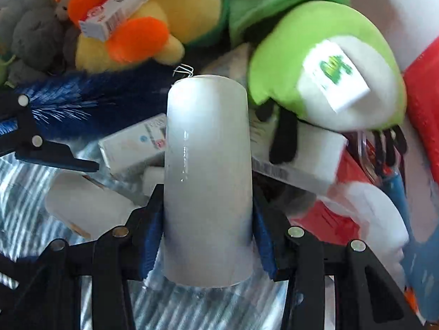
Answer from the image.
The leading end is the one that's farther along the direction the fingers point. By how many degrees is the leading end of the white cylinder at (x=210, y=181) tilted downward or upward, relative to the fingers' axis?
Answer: Up by 60°
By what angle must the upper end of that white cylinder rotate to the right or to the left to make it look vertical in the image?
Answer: Turn it right by 2°
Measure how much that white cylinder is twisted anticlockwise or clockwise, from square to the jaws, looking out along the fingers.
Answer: Anticlockwise by 2°
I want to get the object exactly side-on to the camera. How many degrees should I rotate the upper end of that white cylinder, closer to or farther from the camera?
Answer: Turn it closer to the camera by 3°
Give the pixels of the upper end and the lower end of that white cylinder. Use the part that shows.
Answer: (x=206, y=74) and (x=213, y=287)
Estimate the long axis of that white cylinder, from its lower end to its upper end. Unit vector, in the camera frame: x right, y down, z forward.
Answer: (-0.04, -0.99, 0.12)
